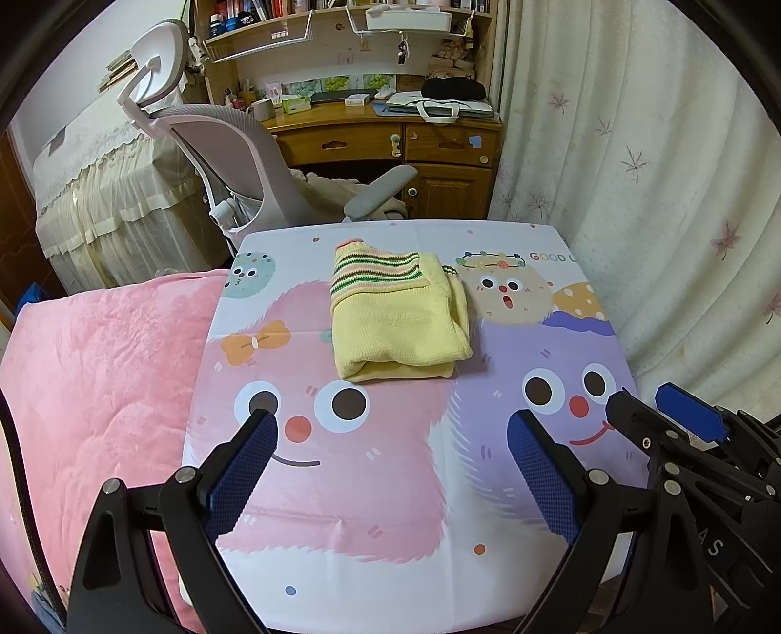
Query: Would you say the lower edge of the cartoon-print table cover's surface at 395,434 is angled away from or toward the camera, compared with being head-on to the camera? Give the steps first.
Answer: Normal (right, down, forward): (-0.01, -0.60, -0.80)
Result: toward the camera
